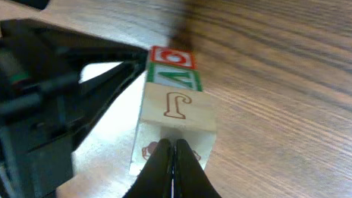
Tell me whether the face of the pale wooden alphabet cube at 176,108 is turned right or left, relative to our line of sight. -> right
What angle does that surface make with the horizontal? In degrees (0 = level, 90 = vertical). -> 90 degrees
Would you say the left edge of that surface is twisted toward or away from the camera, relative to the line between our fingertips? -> toward
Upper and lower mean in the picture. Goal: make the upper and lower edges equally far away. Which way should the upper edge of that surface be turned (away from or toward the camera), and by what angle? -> turn it 57 degrees toward the camera
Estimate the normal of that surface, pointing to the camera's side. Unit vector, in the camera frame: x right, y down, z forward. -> (0.22, -0.84, -0.50)
